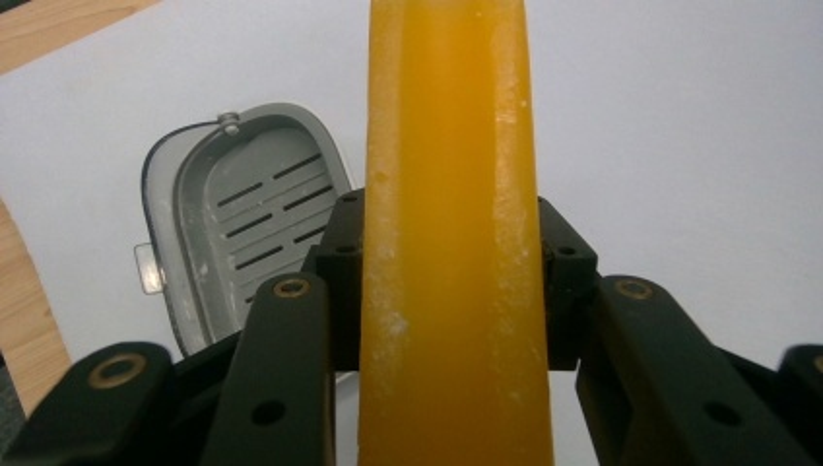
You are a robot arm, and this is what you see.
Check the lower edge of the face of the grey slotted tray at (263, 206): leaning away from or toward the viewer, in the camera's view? Toward.
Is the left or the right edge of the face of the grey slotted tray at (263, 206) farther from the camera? Left.
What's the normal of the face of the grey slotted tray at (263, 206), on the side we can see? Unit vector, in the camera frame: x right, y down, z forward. (-0.20, -0.12, -0.97)
